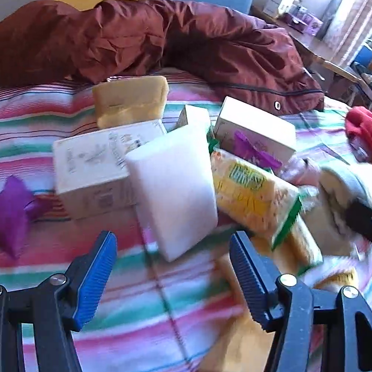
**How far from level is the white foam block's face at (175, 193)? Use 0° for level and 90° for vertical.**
51 degrees

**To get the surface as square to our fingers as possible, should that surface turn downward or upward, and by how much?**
turn it up by 4 degrees

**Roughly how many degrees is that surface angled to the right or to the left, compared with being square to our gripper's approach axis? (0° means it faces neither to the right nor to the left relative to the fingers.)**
right by 32 degrees

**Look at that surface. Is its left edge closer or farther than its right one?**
closer

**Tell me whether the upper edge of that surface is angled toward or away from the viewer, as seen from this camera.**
toward

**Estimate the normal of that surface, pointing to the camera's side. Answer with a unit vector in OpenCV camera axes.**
[0.58, 0.32, -0.75]

